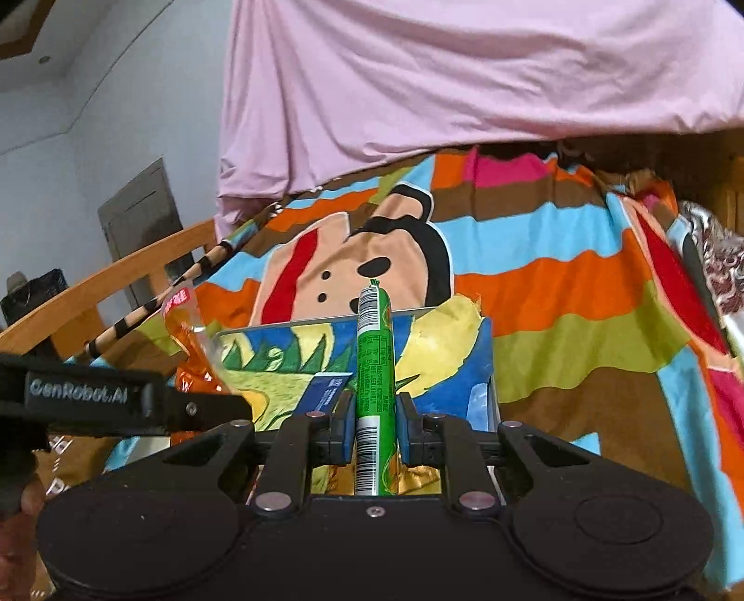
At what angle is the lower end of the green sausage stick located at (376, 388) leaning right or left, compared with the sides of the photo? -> 0 degrees.
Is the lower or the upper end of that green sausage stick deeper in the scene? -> Upper.
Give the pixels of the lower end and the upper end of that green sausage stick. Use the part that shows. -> (377, 495) and (375, 279)
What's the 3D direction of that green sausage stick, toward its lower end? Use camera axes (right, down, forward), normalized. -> (0.00, 0.72, -0.69)
